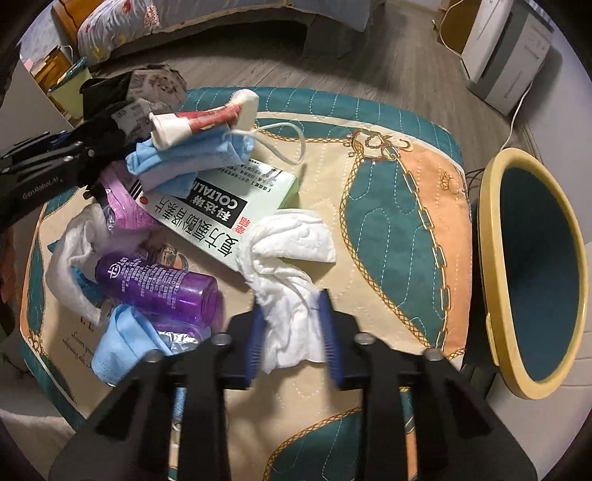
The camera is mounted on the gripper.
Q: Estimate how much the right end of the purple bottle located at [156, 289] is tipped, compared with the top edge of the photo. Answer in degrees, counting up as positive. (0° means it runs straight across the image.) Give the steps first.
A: Ends: right [220, 307]; left [96, 267]
Result: -18
